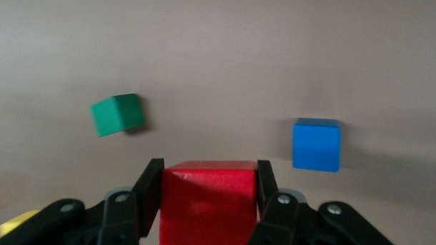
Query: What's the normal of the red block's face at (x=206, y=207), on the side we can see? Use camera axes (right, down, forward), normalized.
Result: [-0.15, 0.07, -0.99]
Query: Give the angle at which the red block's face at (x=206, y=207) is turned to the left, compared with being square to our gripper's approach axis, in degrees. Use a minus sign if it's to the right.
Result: 6
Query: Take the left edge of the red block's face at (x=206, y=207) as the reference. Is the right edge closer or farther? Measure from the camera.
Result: closer
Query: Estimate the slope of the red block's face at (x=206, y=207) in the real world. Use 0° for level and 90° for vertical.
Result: 15°
